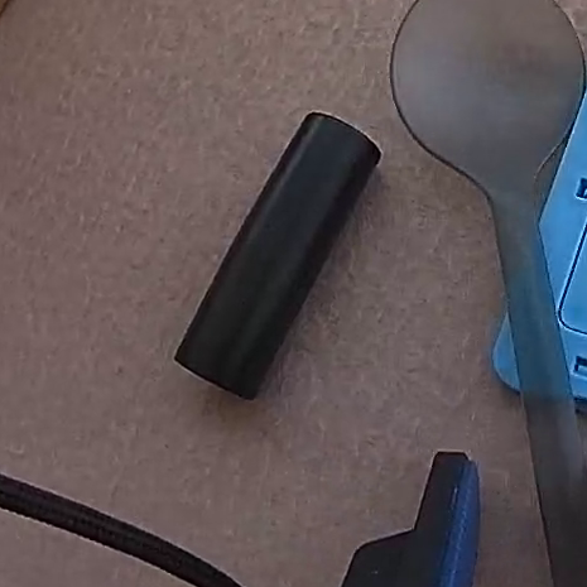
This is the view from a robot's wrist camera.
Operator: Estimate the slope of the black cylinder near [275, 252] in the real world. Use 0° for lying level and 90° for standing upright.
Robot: 1°
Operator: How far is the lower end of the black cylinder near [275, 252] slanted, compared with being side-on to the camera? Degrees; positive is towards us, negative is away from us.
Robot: 7
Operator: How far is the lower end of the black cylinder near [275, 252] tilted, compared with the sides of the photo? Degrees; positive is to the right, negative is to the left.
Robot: -26
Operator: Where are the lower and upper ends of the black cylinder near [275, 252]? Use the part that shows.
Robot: [214, 386] and [342, 120]
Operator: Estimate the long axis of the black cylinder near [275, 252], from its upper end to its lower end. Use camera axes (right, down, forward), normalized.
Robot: [-0.43, 0.90, -0.09]
